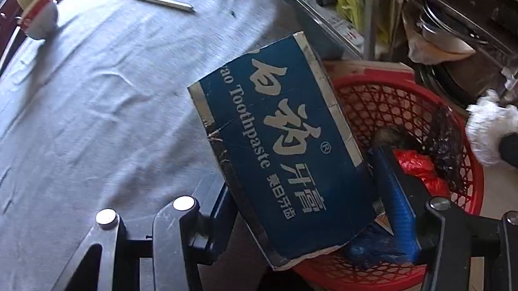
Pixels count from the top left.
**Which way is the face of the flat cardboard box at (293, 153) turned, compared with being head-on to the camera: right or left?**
Right

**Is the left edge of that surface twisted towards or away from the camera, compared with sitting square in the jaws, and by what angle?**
Towards by 20°

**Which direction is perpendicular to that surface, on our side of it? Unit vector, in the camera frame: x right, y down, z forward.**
x=0.18, y=-0.09, z=-0.98

